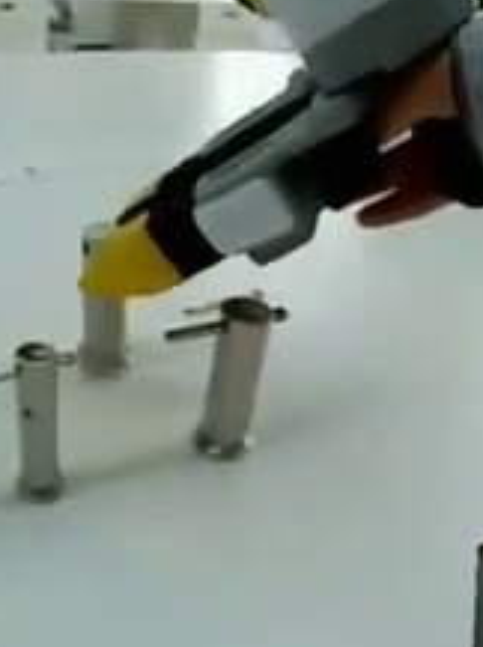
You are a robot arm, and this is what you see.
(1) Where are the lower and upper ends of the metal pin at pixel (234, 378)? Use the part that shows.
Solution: (216, 457) and (251, 298)
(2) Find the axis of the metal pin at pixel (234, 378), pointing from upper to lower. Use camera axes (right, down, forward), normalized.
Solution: (-0.17, 0.84, 0.52)
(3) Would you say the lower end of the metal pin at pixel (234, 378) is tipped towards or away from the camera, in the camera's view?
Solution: away
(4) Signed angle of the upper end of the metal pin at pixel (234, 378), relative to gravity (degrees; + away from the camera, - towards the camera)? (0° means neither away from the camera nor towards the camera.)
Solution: 1
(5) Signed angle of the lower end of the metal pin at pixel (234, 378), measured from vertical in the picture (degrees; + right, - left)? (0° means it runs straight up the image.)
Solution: -12
